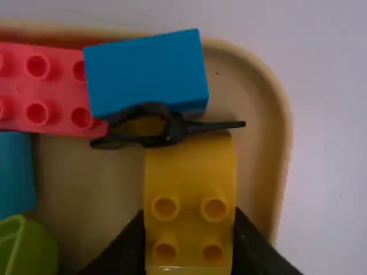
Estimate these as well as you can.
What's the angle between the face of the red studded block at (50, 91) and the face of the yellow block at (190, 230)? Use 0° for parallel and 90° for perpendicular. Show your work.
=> Normal (right, down, forward): x=-0.05, y=0.09, z=-0.99
Other normal: x=-0.02, y=0.04, z=-1.00
Result: 3 degrees
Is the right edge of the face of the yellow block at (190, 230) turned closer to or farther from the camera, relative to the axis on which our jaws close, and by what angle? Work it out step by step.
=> Normal (right, down, forward): x=-0.02, y=0.04, z=-1.00
Line between the fingertips: x=1.00, y=-0.01, z=-0.03
Result: 0 degrees
